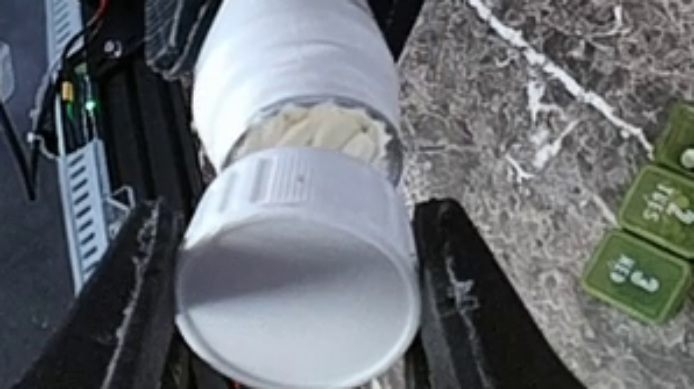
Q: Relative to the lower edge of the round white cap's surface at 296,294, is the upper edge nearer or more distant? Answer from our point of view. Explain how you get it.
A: Normal (right, down, forward): (-0.06, 0.58, -0.81)
Result: Nearer
